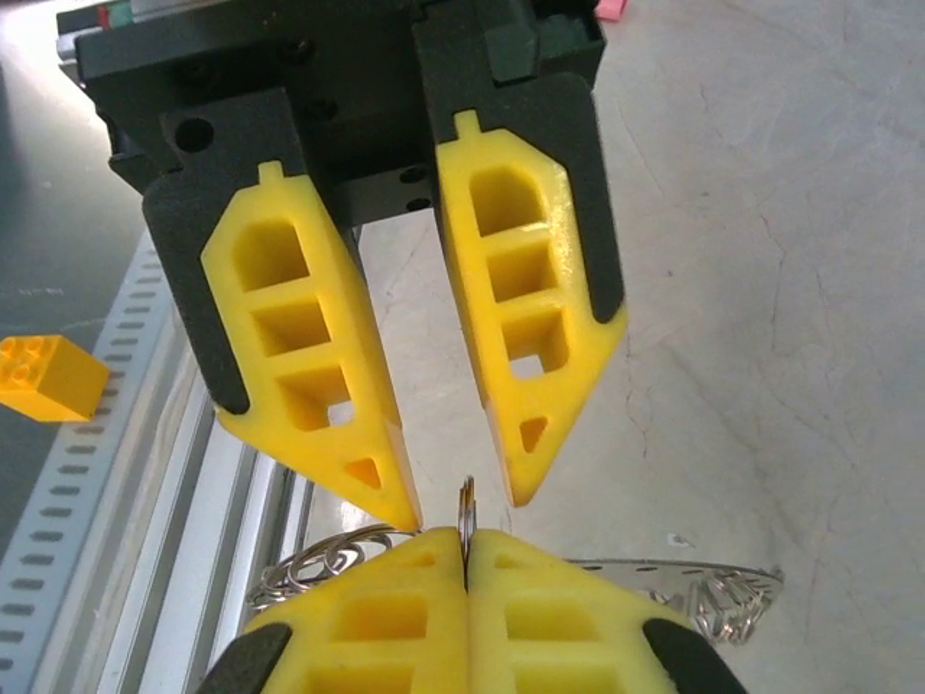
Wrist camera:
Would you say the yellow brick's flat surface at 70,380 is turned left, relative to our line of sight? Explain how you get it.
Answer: Normal (right, down, forward): (0.99, 0.01, -0.17)
Result: No
